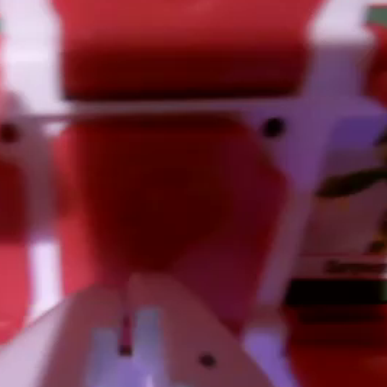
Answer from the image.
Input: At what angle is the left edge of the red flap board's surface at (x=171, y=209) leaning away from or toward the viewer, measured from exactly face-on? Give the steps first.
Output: Normal (right, down, forward): x=0.13, y=0.50, z=-0.86
Result: 6° toward.
